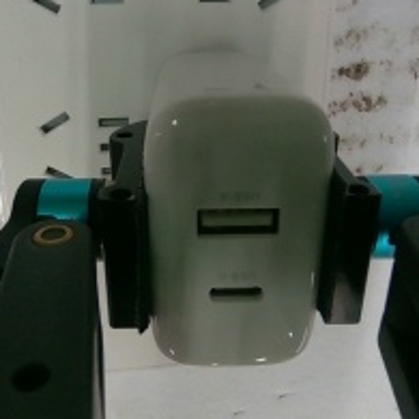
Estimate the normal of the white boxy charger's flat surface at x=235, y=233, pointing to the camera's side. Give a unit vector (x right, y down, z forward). [0.14, 0.43, -0.89]
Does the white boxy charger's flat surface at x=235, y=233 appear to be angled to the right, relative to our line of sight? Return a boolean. true
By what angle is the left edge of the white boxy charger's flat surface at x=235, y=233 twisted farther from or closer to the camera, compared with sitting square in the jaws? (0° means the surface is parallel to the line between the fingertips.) closer by 4 degrees
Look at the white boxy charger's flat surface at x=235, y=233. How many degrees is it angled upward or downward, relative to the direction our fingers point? down by 2 degrees
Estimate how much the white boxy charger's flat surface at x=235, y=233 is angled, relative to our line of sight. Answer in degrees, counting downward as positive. 29
